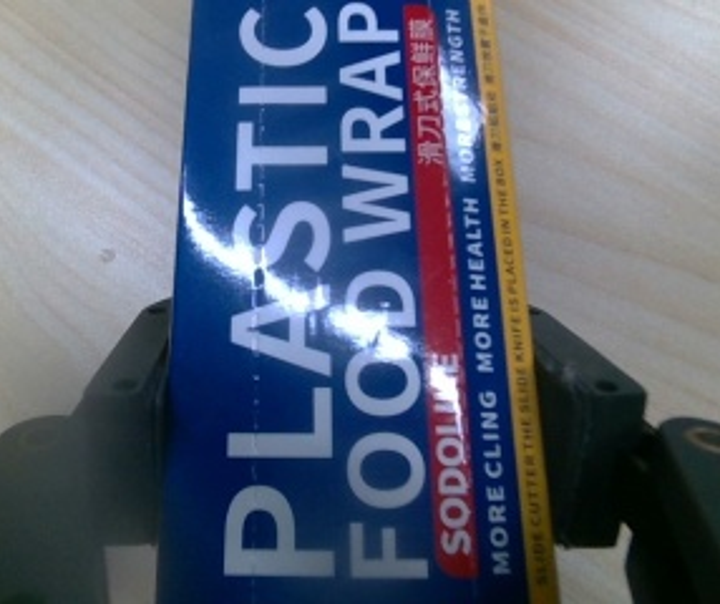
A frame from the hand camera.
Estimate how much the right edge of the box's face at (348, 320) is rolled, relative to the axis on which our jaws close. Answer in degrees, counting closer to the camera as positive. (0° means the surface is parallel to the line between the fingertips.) 3
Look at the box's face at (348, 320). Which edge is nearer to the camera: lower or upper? the lower edge
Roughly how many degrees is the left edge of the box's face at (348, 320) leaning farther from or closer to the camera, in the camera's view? closer to the camera by 4 deg
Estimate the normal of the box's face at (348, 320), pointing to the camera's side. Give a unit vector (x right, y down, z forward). (0.08, -0.26, -0.96)
